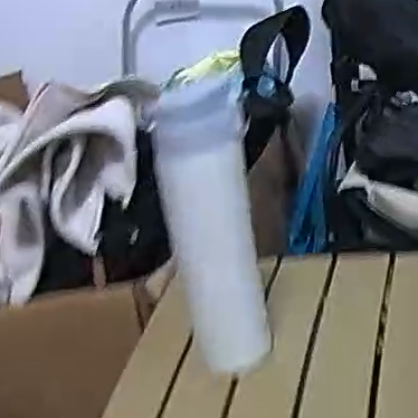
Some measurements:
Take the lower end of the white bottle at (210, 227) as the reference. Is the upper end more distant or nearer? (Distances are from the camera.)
Nearer.

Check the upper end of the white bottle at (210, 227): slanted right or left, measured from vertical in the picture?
Left.

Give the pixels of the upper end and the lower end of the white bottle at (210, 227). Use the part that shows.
(194, 80) and (239, 373)

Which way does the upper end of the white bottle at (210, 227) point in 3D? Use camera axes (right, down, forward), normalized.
(-0.18, -0.90, -0.41)

